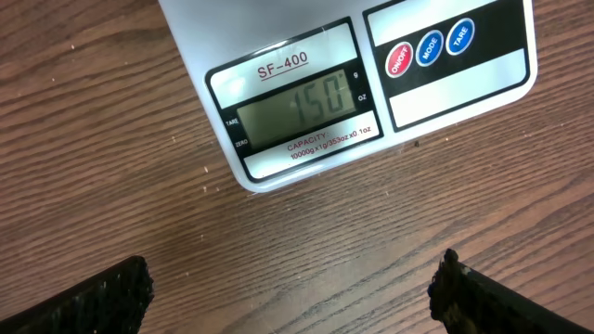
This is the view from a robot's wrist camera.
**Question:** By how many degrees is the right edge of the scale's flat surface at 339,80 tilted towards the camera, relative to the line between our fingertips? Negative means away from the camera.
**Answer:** -4

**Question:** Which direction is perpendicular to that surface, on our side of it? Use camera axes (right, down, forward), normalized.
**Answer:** [0.06, 0.28, -0.96]

